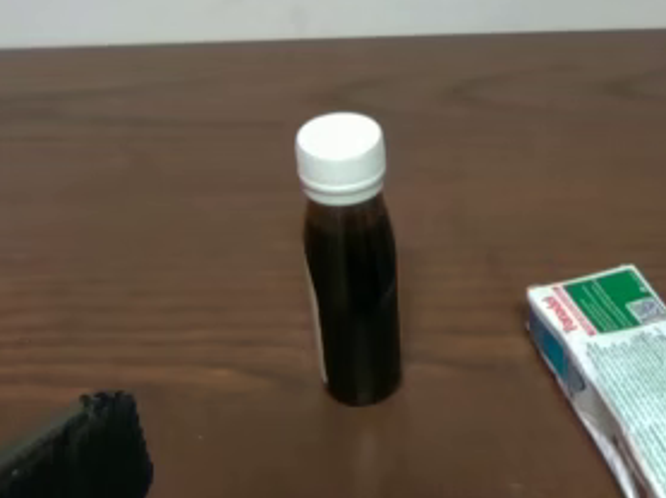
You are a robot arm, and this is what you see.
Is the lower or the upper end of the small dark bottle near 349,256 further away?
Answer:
lower
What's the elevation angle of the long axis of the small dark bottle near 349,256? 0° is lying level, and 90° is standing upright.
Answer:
84°
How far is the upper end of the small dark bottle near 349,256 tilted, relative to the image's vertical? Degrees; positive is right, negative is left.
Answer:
-6
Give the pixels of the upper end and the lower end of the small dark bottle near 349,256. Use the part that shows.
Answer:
334,113 and 365,404
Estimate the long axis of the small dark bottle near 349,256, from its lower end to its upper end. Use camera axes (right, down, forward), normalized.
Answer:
(-0.10, -0.84, -0.53)
